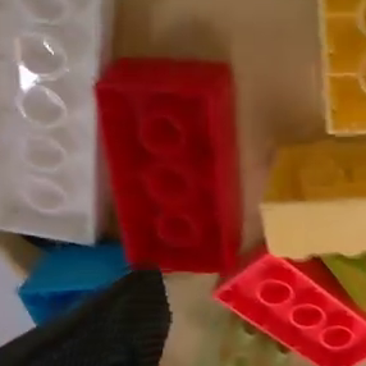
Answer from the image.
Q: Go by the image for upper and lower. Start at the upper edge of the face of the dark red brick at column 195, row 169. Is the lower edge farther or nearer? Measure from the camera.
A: farther
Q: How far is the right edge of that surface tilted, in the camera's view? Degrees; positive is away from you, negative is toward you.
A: -17
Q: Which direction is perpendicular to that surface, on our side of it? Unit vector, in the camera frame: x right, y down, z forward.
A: x=-0.27, y=0.50, z=-0.83
